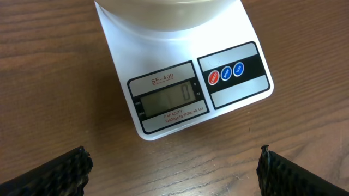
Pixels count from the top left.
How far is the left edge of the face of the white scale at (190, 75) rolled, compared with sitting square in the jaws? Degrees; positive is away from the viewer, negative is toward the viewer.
-7
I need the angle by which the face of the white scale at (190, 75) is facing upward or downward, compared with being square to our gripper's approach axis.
Up by 29°
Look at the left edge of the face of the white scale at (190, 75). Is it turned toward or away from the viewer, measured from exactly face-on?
Toward
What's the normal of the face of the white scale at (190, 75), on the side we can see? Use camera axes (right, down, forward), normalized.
(0.12, -0.04, -0.99)
